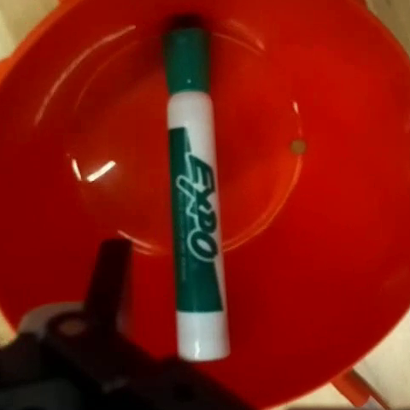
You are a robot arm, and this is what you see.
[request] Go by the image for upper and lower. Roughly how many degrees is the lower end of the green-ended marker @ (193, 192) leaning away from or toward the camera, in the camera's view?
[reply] Toward the camera by 5°
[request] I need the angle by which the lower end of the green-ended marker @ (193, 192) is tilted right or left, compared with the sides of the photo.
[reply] Right by 4°
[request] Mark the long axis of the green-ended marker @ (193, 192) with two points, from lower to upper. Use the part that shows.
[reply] (205, 360) and (182, 23)
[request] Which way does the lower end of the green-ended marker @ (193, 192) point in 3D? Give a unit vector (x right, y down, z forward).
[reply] [0.07, 1.00, -0.06]
